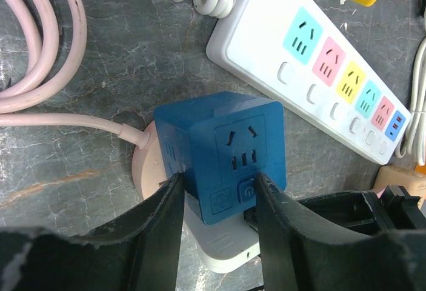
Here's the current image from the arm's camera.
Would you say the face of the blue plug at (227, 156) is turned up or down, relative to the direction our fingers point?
up
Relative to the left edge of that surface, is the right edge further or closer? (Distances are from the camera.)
further
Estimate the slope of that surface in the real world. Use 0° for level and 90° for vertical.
5 degrees
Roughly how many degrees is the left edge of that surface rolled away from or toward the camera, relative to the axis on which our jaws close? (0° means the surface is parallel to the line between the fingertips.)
toward by 29 degrees
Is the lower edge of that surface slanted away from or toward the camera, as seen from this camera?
away
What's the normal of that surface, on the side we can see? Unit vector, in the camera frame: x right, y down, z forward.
(0.46, 0.23, -0.86)
